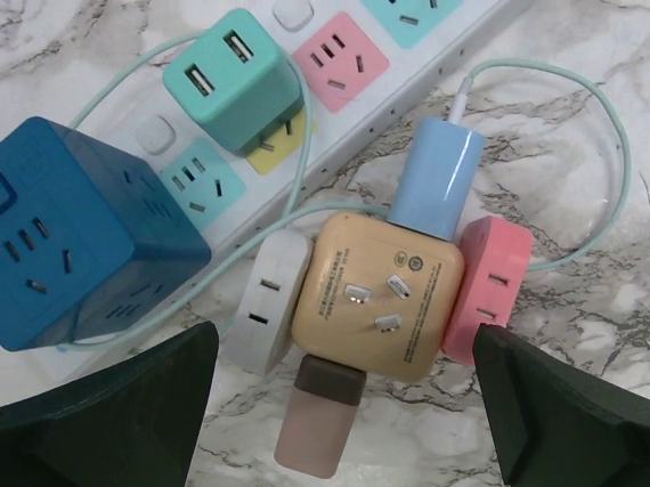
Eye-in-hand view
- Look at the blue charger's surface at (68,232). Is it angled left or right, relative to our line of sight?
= left
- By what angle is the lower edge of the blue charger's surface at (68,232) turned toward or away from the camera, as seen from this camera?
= 5° toward
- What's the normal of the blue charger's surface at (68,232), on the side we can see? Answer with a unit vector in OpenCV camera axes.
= [-0.15, -0.06, -0.99]
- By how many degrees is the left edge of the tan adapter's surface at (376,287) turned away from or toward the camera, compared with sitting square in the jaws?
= 1° away
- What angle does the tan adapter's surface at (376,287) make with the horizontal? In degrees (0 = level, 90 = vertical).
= 4°
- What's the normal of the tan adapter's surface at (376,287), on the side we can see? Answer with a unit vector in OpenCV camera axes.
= [-0.12, -0.05, -0.99]
